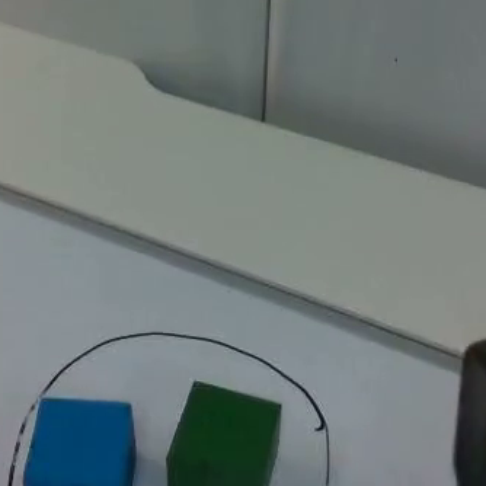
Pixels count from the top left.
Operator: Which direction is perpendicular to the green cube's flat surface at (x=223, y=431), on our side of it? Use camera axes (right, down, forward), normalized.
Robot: [0.06, -0.67, -0.74]
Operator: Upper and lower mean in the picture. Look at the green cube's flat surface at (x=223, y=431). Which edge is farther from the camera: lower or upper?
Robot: Upper.
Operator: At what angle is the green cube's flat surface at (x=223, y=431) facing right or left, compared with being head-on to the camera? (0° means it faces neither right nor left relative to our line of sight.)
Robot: 3° right.
